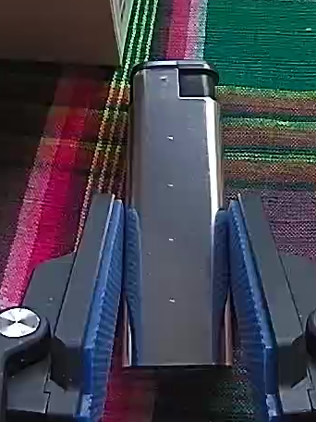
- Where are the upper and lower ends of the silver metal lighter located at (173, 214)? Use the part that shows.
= (179, 60) and (167, 367)
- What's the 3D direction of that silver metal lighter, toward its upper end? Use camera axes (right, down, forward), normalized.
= x=0.05, y=-0.91, z=0.42
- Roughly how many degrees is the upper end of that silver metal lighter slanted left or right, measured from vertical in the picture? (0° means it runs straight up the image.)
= 2 deg right
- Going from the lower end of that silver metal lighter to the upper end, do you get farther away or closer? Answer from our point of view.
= farther away
